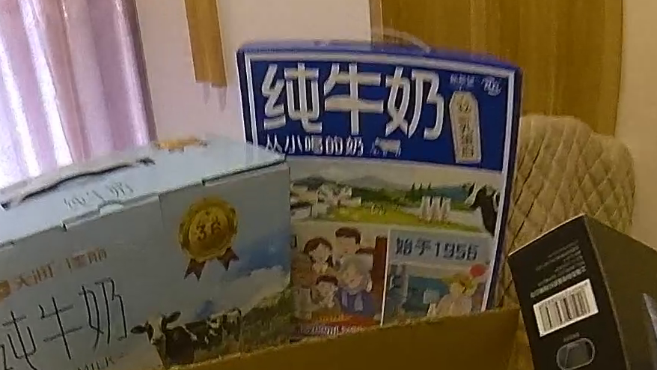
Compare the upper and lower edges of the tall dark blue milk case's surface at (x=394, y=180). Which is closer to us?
the upper edge

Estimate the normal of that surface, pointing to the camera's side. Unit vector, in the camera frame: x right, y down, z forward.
(0.02, 0.32, -0.95)

